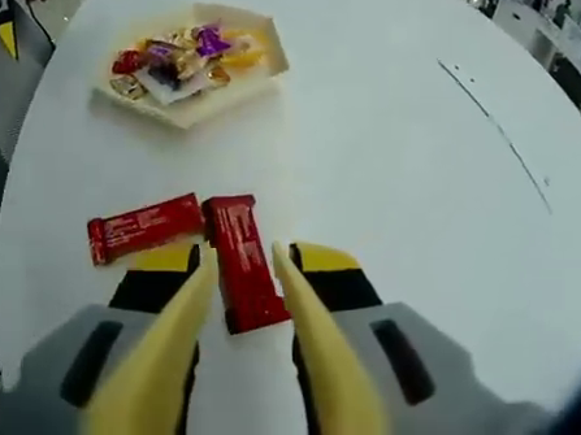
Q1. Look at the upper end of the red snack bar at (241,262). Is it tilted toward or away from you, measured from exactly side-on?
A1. Away from me

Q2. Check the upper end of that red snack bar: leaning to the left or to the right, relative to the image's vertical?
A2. To the left

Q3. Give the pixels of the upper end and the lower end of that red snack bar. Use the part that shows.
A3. (225,195) and (259,328)

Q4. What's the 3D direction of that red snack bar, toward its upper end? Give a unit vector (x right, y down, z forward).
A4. (-0.31, -0.89, 0.32)

